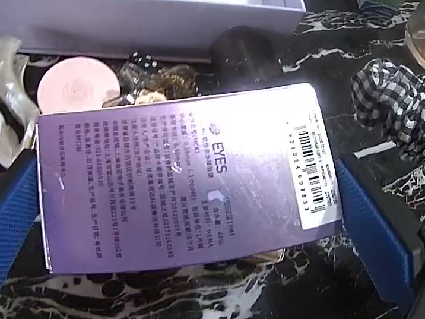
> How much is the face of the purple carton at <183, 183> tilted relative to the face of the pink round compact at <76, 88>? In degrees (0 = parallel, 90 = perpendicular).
12 degrees
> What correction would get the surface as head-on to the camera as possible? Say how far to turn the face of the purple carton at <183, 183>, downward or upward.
turn it down by 4 degrees
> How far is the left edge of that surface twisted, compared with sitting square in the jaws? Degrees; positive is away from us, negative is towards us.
-1
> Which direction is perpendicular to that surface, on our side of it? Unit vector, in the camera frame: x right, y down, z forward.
[0.11, -0.14, -0.98]
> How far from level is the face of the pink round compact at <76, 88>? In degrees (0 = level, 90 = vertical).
0 degrees
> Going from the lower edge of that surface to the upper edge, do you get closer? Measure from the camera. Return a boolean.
false
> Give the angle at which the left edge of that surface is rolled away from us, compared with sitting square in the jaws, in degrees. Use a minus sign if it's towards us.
-7
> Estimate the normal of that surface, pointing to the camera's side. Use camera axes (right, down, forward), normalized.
[0.19, -0.33, -0.92]
